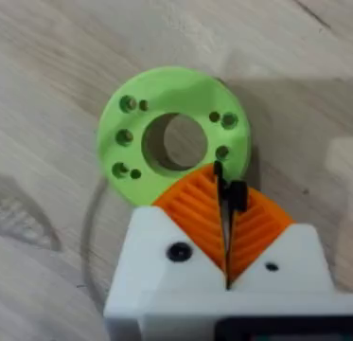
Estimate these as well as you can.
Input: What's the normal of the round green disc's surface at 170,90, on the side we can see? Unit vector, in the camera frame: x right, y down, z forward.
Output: [-0.10, 0.22, -0.97]
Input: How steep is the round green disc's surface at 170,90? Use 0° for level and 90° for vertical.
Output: 5 deg
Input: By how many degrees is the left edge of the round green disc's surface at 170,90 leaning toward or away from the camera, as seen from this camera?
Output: 6 deg away from the camera
